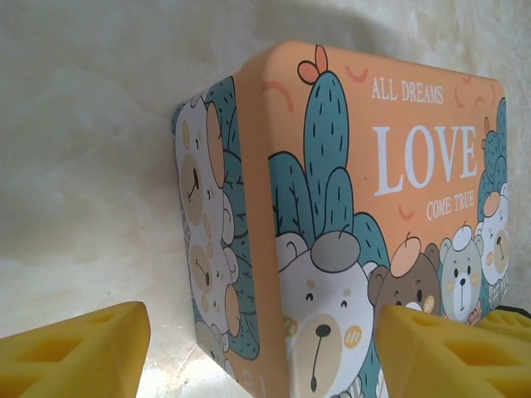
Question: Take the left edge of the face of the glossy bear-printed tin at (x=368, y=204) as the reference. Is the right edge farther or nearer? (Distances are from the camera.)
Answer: Farther.

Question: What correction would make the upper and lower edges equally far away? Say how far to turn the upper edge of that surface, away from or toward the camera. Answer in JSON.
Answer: {"turn": "away", "degrees": 4}

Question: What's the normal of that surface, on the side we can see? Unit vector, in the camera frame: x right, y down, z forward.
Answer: x=0.60, y=0.03, z=-0.80

